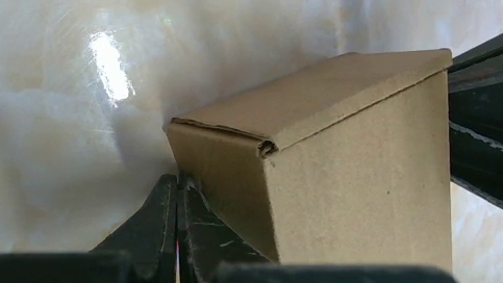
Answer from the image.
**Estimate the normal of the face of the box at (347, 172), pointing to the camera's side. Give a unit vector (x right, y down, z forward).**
x=0.65, y=0.15, z=-0.74

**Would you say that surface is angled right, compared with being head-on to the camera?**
Yes

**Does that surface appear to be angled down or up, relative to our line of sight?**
Down

